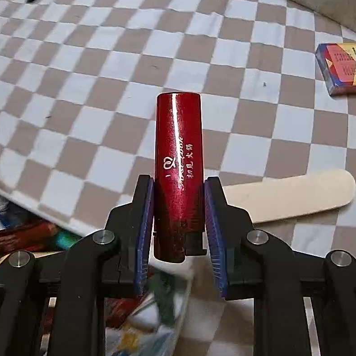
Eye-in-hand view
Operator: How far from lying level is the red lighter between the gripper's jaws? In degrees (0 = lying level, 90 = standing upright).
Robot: 10°
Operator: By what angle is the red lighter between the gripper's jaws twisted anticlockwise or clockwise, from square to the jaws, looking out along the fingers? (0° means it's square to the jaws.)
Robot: 0°
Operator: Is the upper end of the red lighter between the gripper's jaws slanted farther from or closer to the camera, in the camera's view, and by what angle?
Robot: 4° farther
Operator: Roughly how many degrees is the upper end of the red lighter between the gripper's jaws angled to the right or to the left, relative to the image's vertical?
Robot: 0°
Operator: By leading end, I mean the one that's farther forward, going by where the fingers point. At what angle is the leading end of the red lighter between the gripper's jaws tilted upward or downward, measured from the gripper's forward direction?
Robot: 58° up
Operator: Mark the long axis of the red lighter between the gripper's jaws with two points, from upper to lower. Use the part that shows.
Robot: (178, 92) and (177, 262)
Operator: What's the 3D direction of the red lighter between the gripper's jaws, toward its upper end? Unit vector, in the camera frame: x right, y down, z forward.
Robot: (0.00, -1.00, 0.07)
